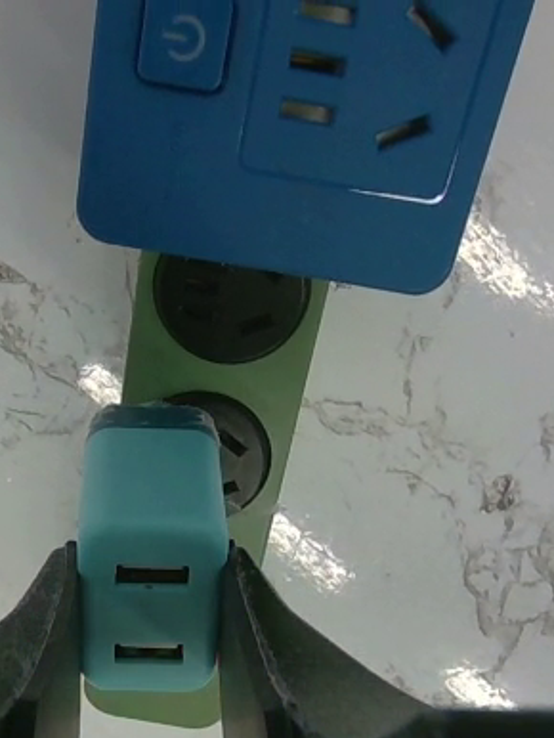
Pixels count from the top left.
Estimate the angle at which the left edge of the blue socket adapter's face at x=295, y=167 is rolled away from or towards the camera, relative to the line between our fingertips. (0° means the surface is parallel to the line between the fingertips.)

3 degrees away from the camera

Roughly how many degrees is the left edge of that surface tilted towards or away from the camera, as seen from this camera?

6 degrees towards the camera

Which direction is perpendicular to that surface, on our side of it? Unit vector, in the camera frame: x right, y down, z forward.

(0.09, 0.31, -0.95)

